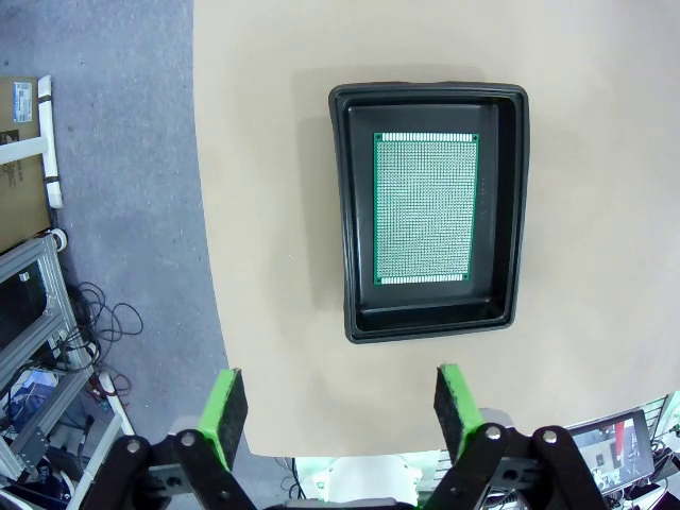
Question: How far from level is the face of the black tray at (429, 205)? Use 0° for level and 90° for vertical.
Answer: 1°

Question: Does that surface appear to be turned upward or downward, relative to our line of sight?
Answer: down

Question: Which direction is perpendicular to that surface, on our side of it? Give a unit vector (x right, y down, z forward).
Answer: [0.01, 0.37, -0.93]

